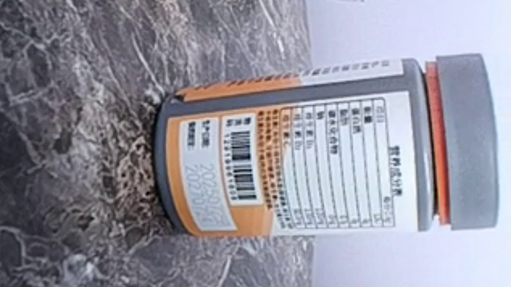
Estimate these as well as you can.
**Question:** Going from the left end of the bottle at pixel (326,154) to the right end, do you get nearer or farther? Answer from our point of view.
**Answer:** Nearer.

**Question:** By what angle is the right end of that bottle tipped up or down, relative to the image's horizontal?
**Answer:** 5 deg up.

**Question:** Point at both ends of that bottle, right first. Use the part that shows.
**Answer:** (497,140) and (155,170)

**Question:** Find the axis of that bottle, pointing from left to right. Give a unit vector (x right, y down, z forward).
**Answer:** [0.95, -0.11, -0.28]

